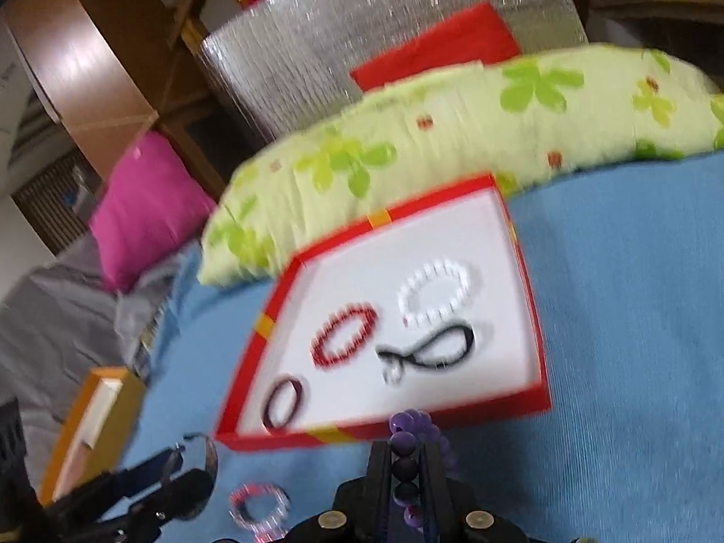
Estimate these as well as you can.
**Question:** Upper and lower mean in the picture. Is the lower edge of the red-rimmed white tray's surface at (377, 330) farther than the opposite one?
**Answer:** Nope

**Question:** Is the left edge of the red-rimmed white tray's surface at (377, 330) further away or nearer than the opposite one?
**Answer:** Further away

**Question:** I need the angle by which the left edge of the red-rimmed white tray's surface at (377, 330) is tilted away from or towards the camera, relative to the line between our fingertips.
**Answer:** 27° away from the camera

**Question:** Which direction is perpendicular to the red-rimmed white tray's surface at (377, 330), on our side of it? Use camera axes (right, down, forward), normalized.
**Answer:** (-0.51, -0.71, -0.48)

